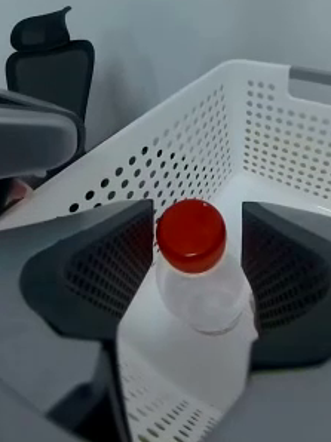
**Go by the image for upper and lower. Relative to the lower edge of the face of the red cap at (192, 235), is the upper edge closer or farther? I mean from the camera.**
Farther.

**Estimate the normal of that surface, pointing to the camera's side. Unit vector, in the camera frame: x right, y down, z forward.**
[-0.16, -0.32, -0.93]

